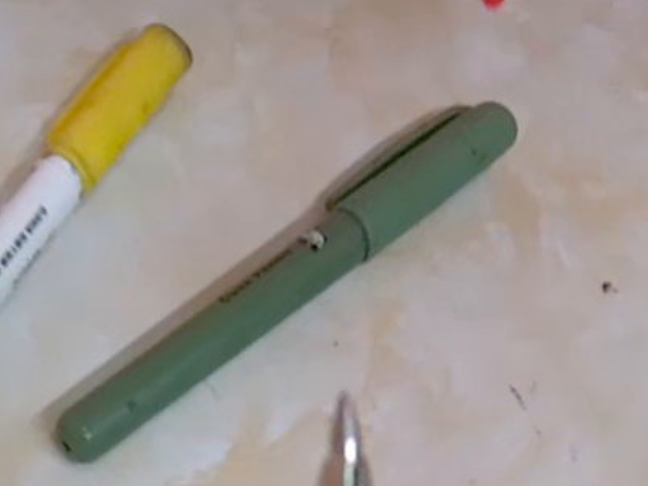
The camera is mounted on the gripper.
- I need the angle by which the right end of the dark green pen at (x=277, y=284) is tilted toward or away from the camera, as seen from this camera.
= away by 38°
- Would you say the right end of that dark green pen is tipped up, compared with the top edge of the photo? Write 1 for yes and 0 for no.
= 1
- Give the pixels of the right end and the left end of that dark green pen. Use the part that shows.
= (x=509, y=108) and (x=61, y=448)
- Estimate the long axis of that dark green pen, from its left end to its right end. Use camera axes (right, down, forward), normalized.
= x=0.65, y=-0.43, z=0.62
